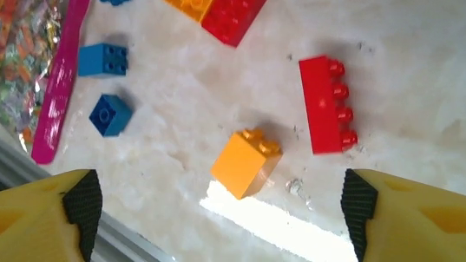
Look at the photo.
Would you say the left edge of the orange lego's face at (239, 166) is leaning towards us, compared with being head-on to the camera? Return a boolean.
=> false
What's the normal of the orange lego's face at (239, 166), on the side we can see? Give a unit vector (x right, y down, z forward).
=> (-0.49, 0.04, -0.87)
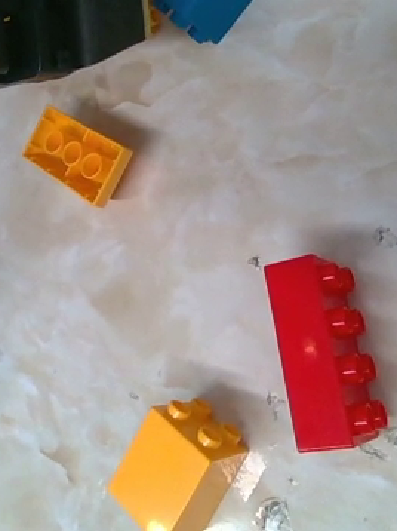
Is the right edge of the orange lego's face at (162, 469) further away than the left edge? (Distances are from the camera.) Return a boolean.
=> false
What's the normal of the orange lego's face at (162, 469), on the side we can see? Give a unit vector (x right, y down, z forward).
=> (-0.50, -0.13, -0.86)
